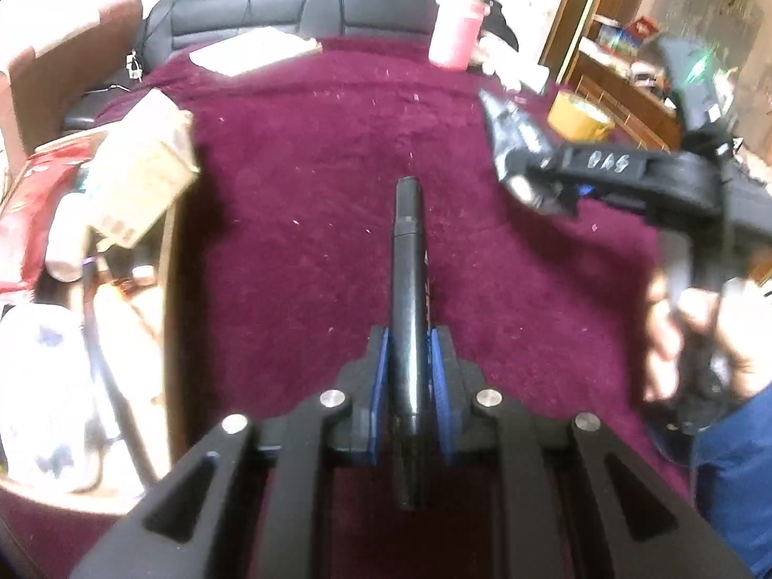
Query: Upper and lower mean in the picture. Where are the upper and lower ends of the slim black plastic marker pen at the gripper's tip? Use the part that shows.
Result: [407, 176] and [414, 509]
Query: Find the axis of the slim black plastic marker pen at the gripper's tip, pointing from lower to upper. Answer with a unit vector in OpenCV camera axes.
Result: (0.02, -0.87, 0.50)
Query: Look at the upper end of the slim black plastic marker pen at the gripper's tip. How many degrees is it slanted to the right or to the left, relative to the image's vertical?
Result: Left by 1 degree.
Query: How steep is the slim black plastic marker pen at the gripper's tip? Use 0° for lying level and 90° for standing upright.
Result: 4 degrees.
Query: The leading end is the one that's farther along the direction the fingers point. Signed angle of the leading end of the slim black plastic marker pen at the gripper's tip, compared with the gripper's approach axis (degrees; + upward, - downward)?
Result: 38
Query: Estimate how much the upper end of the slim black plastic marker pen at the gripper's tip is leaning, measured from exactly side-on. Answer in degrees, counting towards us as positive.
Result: -27
